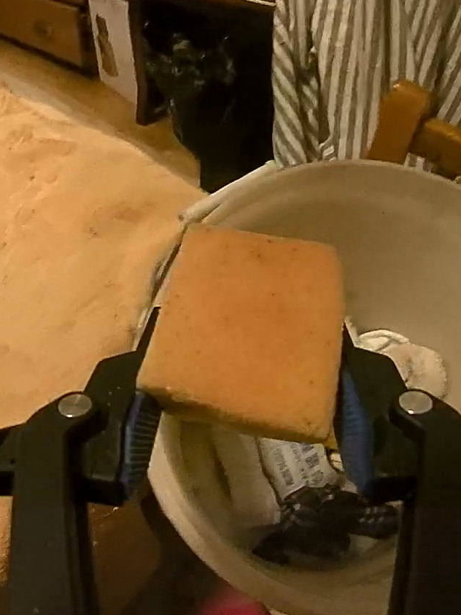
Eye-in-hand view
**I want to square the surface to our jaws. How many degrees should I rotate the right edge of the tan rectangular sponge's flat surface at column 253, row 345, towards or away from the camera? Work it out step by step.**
Normal (right, down, forward): (0.05, -0.51, -0.86)
Line between the fingertips: (1.00, 0.01, -0.02)
Result: Turn it towards the camera by 4°

